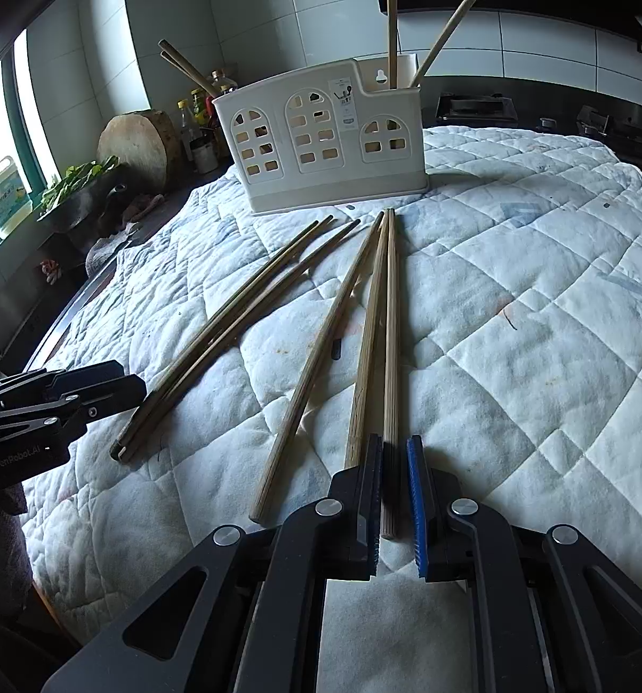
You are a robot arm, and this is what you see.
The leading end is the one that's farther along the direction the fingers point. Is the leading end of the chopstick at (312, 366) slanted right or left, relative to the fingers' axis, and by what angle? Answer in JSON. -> {"direction": "right", "degrees": 14}
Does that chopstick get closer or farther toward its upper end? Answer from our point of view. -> Farther.
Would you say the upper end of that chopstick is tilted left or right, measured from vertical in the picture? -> Right.
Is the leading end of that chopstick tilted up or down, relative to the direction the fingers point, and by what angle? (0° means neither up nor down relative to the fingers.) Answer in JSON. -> {"direction": "up", "degrees": 38}
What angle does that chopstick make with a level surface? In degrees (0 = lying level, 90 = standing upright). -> 0°.
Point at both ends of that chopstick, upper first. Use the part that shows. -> (381, 214) and (254, 521)
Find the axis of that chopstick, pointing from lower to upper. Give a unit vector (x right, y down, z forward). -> [0.32, -0.75, 0.58]
